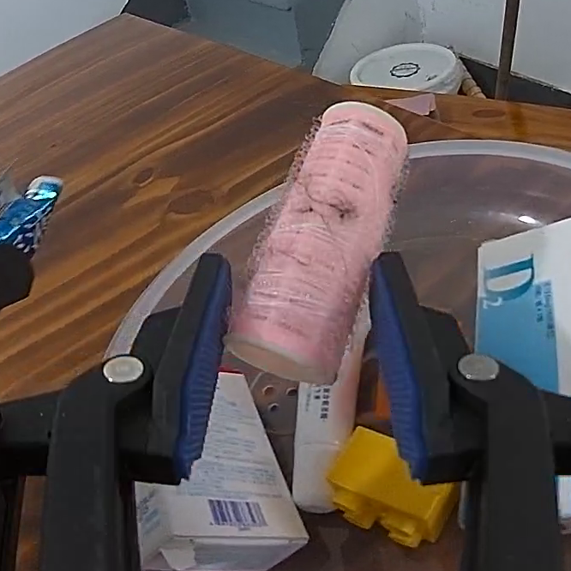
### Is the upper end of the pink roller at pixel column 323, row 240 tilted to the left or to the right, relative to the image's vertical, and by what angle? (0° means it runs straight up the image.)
21° right

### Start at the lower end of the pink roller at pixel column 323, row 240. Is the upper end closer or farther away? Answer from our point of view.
farther away

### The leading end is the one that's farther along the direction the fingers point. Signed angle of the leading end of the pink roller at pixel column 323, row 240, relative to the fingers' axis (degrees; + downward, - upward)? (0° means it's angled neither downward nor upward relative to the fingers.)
-37

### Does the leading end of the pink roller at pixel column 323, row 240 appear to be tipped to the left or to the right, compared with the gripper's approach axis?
right

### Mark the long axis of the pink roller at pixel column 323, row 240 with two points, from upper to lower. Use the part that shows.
column 373, row 106 and column 271, row 373

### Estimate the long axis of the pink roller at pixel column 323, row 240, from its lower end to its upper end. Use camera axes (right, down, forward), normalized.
(0.35, -0.87, 0.34)

